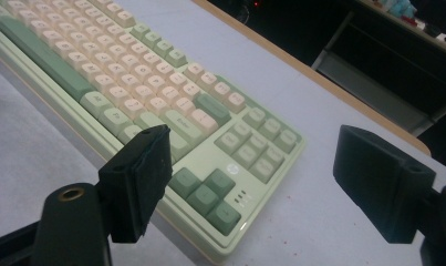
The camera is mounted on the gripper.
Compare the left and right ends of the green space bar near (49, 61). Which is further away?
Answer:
left
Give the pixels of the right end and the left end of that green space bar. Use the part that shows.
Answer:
(86, 95) and (0, 17)
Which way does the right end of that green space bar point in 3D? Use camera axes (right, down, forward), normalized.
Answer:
[0.75, 0.62, -0.24]
